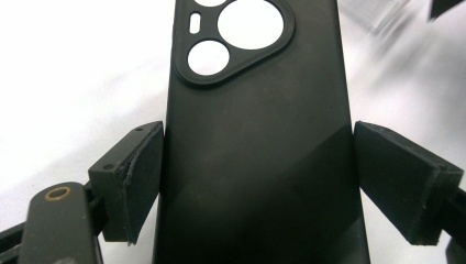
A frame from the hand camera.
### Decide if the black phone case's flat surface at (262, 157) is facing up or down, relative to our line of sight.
Up

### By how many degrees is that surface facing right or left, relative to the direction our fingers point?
Left by 4°

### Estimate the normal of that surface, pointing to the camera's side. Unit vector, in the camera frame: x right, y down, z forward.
x=-0.07, y=-0.26, z=-0.96

